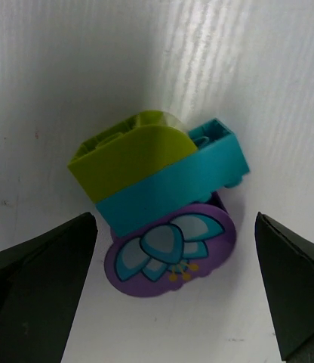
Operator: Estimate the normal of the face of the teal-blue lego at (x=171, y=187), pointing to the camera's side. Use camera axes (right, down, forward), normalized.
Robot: x=0.07, y=0.38, z=-0.92
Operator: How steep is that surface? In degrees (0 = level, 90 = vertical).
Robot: 2 deg
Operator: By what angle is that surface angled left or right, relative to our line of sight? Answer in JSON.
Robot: {"direction": "right", "degrees": 7}
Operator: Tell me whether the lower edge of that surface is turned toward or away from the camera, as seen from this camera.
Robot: away
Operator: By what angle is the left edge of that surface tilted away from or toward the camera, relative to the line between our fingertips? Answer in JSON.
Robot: {"direction": "toward", "degrees": 9}
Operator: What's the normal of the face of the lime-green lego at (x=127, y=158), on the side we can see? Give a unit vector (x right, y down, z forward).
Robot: x=0.04, y=0.34, z=-0.94
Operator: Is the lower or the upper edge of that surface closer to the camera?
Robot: upper
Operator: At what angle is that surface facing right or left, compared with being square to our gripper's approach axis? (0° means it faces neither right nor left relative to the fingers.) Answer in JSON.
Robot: {"direction": "right", "degrees": 10}
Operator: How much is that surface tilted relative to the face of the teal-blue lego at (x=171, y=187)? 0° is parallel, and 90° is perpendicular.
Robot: 3 deg
